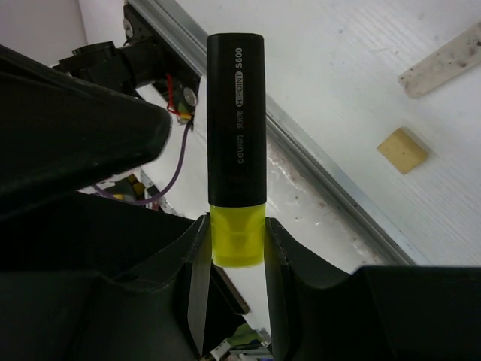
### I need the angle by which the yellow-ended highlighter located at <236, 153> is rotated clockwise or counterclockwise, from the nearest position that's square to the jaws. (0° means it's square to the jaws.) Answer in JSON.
{"direction": "none", "degrees": 0}

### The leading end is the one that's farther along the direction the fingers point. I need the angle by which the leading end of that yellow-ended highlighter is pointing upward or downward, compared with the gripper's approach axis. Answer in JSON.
{"direction": "up", "degrees": 53}

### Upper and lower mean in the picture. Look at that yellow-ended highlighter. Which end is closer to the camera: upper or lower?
Upper.

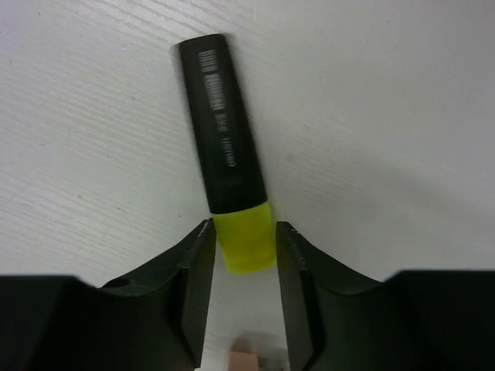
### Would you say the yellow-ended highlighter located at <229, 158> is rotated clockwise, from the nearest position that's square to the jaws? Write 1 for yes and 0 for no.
0

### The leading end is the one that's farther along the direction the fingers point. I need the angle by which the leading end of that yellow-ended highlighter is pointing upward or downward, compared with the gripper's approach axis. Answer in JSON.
{"direction": "up", "degrees": 57}

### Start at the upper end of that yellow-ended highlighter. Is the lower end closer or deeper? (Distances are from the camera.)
Deeper.

